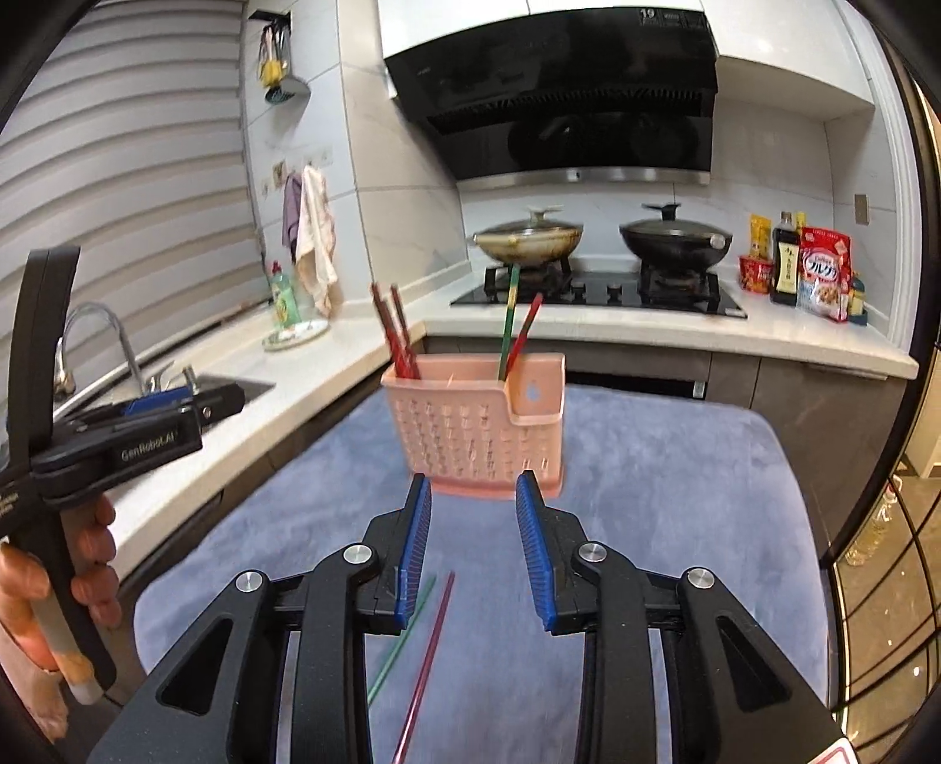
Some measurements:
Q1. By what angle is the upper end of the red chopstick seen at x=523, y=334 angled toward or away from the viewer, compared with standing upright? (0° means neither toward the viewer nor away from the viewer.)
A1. 18° away

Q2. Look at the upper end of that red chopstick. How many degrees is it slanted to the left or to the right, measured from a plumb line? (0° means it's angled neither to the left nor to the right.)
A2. 29° right

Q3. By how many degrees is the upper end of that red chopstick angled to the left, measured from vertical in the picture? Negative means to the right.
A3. -24

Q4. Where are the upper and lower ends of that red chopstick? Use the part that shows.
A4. x=541, y=293 and x=504, y=375

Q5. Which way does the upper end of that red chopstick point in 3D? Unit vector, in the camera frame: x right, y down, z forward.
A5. (0.39, -0.90, -0.21)

